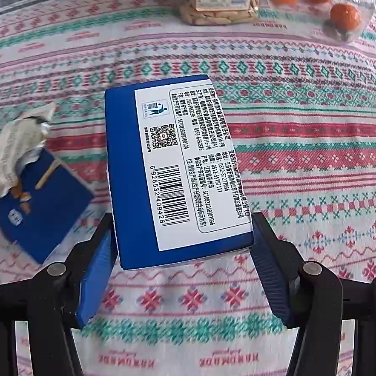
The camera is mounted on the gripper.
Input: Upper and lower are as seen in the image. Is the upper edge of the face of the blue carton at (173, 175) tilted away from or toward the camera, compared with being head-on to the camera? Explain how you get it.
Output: Normal (right, down, forward): [-0.02, -0.27, -0.96]
Result: Away from the camera.
